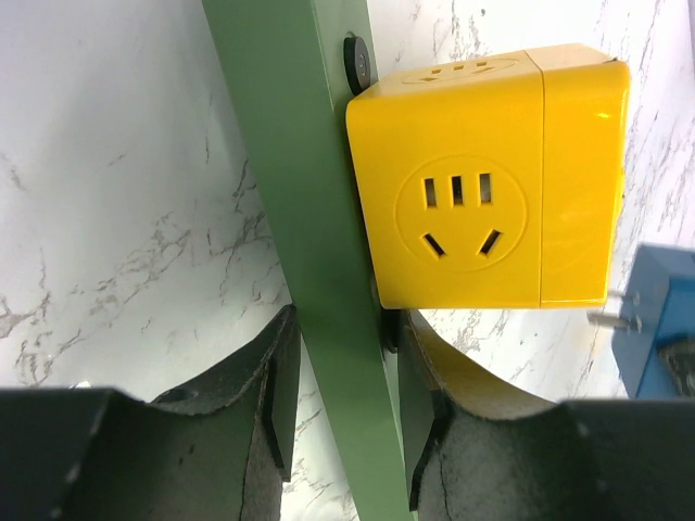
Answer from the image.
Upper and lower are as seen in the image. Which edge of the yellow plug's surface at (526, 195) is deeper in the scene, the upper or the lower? Lower.
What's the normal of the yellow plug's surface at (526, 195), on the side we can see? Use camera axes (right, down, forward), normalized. x=-0.26, y=0.51, z=-0.82
